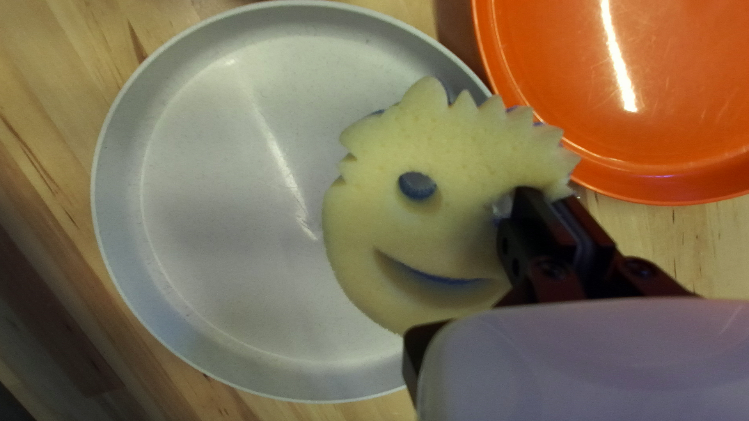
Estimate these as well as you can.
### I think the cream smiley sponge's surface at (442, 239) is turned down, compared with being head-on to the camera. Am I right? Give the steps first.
Normal (right, down, forward): x=-0.08, y=0.37, z=-0.93
Result: yes

